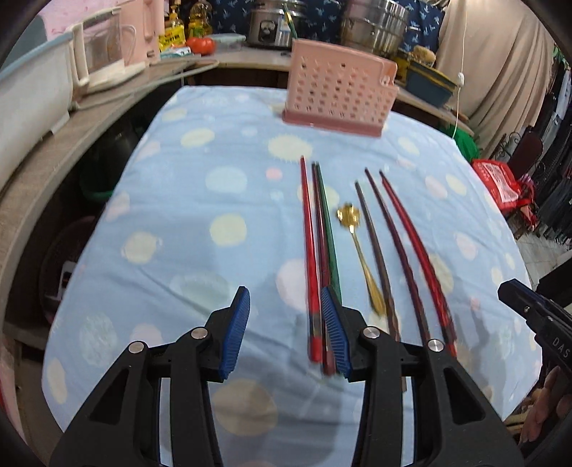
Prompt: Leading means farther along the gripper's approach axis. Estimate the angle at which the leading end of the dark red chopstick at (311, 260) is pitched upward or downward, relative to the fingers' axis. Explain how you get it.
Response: Ends: upper (301, 156); lower (316, 362)
Axis, lower to upper (right, down, forward): (-0.01, -0.82, 0.58)
Fingers: (-0.02, -0.27, 0.96)
Result: 39 degrees upward

